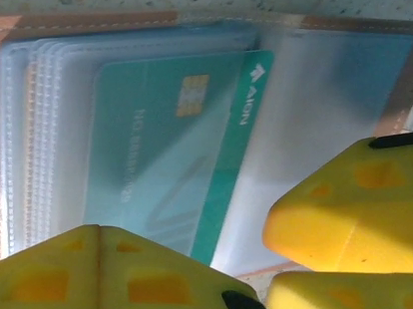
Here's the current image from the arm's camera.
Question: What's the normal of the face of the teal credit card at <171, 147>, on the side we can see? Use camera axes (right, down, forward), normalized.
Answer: x=0.65, y=0.47, z=-0.60

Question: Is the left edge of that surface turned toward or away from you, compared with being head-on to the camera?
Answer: toward

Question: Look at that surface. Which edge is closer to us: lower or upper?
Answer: upper

